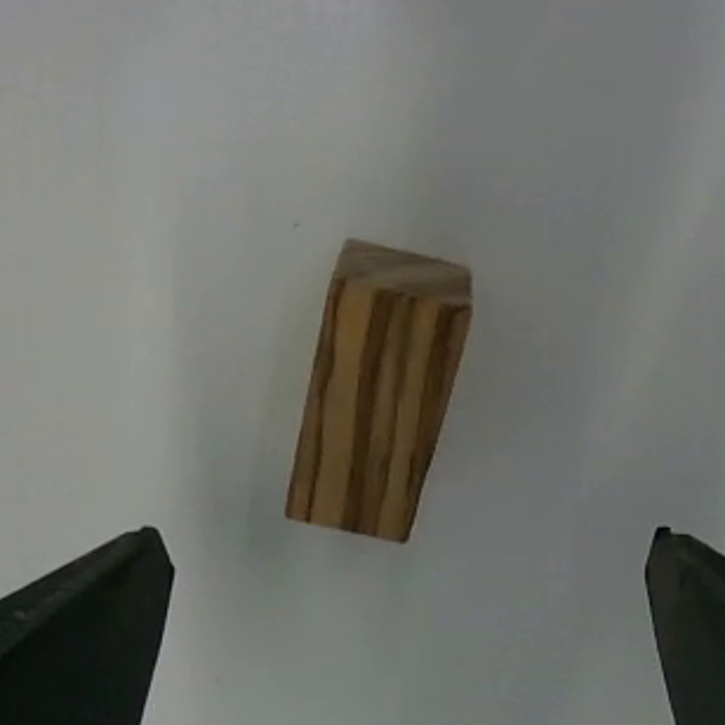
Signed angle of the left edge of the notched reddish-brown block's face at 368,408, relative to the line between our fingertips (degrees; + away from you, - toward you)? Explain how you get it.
Normal (right, down, forward): [-0.11, 0.39, -0.91]
Line between the fingertips: [1.00, -0.01, -0.08]
Result: 2

